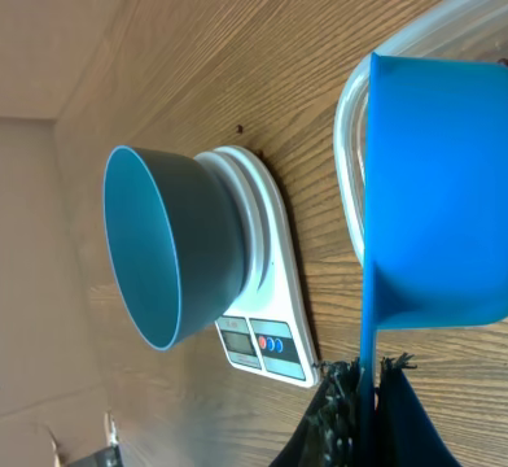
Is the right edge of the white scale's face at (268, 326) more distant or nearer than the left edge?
nearer

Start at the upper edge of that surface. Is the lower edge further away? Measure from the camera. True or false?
true

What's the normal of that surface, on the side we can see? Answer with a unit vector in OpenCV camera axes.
x=-0.83, y=0.25, z=-0.50

